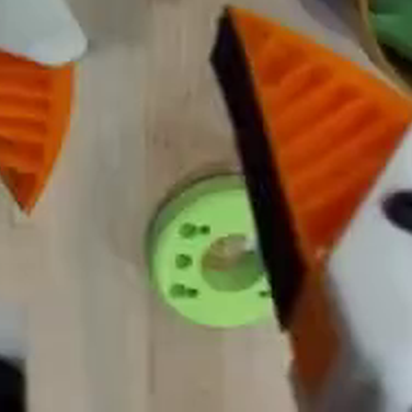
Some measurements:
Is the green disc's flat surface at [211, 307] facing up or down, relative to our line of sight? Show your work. Normal (right, down, forward): (0.27, 0.53, -0.80)
Result: Down.
